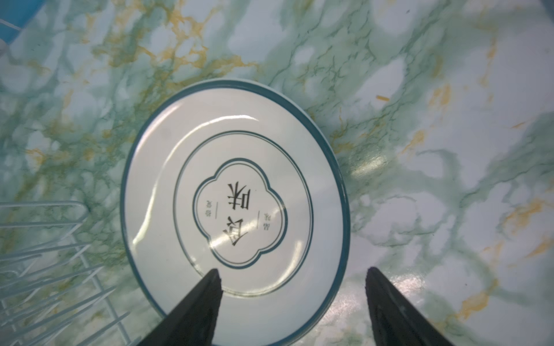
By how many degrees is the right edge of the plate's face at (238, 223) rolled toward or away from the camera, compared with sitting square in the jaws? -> 15 degrees toward
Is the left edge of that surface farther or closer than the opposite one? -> farther
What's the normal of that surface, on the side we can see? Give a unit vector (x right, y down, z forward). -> x=-0.32, y=0.05, z=-0.95
